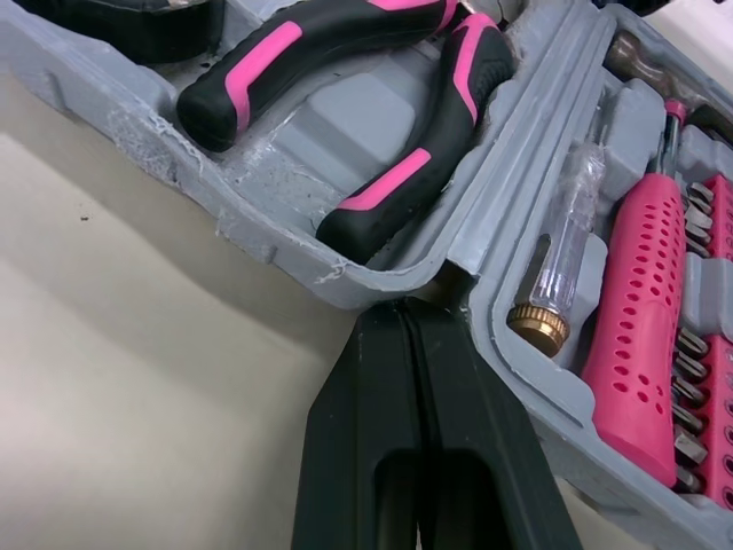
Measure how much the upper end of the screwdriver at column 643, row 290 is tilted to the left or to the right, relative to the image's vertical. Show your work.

Ends: upper column 668, row 101; lower column 616, row 472
Result: To the right by 8 degrees

